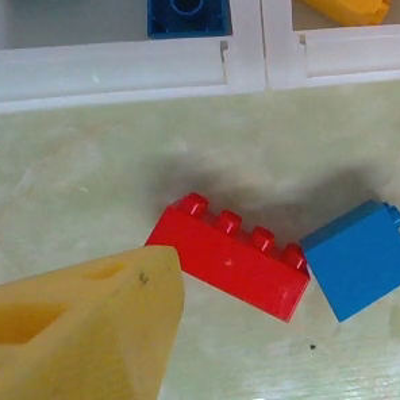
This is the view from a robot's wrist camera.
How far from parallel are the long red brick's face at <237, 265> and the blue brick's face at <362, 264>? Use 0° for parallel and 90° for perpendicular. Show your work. Normal (right, down, forward): x=-0.13, y=0.05, z=-0.99
Other normal: x=-0.13, y=0.09, z=-0.99
Result: 2 deg
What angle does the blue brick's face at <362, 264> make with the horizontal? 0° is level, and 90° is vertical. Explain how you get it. Normal (right, down, forward): x=-0.13, y=0.09, z=-0.99
Up: x=-0.12, y=0.10, z=-0.99
Result: 1 deg
